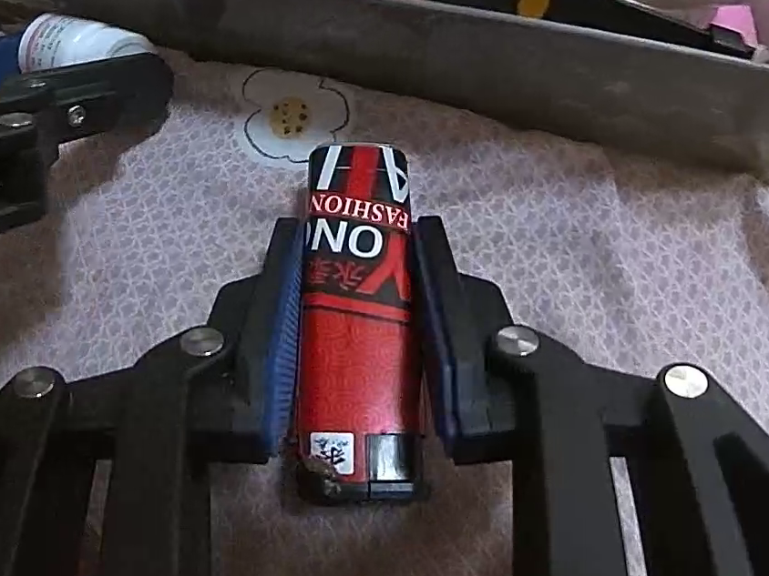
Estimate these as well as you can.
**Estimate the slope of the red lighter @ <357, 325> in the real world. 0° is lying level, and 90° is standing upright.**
10°.

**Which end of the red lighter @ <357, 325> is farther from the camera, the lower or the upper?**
The upper end.

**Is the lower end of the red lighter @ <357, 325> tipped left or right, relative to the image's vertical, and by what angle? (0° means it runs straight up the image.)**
Left by 2°.

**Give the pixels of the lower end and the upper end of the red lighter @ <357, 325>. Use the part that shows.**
<350, 504> and <363, 144>

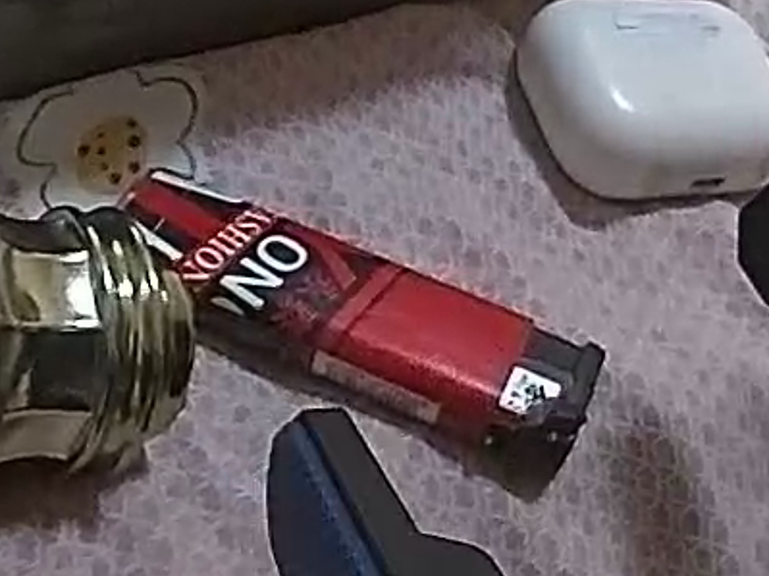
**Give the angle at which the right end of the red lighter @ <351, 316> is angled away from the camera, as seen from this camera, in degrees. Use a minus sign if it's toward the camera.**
-11

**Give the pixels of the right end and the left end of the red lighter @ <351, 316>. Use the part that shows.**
<577, 436> and <123, 194>

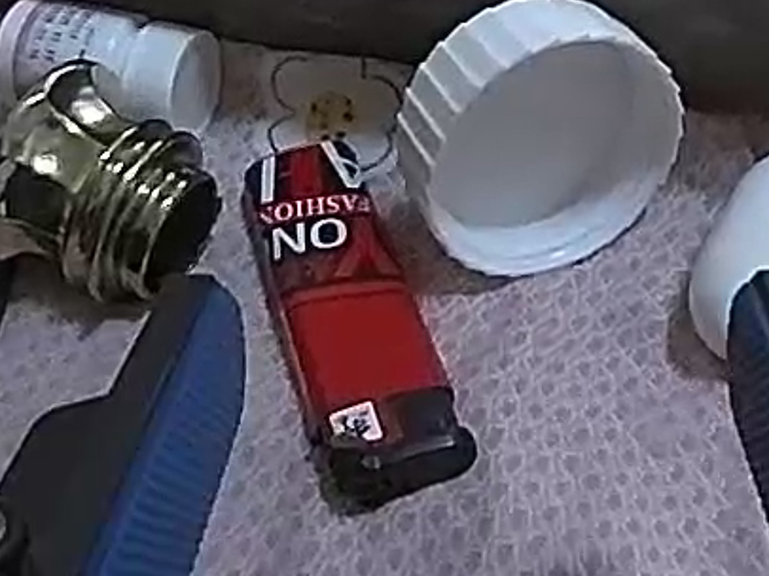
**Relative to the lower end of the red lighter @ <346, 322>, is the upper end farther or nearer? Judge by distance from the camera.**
Farther.

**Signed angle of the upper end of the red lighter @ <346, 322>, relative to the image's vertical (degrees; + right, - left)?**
-20

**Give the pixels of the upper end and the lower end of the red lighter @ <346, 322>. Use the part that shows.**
<287, 148> and <410, 493>

